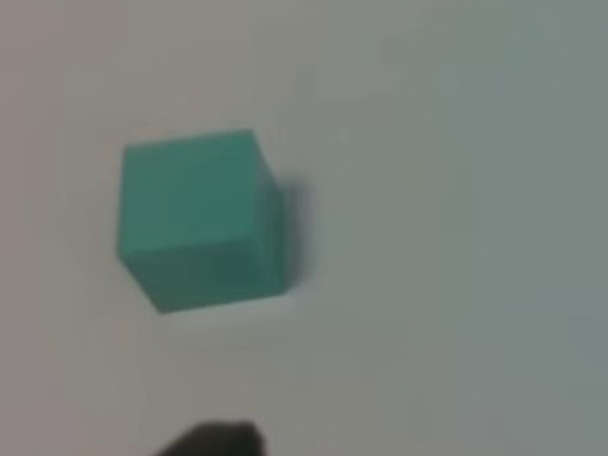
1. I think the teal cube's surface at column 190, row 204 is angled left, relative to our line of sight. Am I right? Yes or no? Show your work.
Normal (right, down, forward): (-0.16, -0.56, -0.81)
Result: yes
